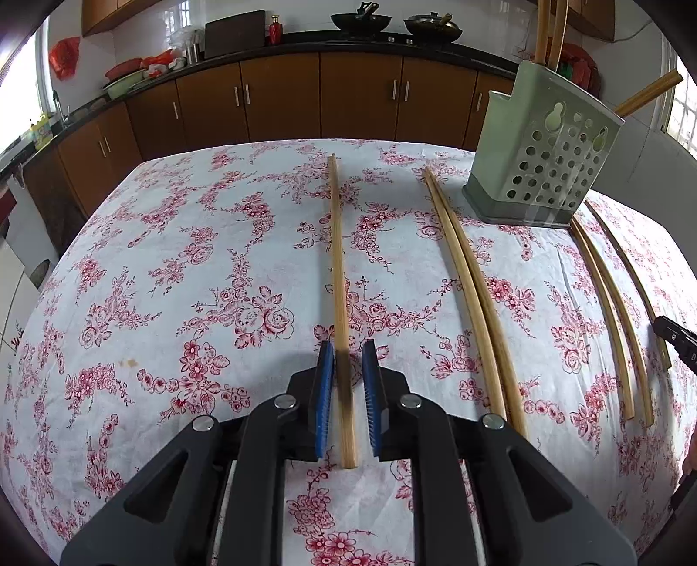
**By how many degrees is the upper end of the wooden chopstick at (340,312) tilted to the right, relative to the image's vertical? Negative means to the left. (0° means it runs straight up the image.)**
-3

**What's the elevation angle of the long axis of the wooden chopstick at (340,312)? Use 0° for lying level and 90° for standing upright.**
0 degrees

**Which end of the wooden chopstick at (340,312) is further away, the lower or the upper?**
upper

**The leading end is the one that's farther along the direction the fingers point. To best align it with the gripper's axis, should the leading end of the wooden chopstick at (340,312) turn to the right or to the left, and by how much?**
turn it 4 degrees right

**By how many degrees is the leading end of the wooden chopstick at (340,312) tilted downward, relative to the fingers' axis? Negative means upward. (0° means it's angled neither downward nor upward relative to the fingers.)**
-36

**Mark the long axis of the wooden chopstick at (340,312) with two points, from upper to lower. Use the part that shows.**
(333,153) and (349,468)

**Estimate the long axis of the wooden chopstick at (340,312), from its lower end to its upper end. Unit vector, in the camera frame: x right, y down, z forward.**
(-0.06, -0.78, 0.62)

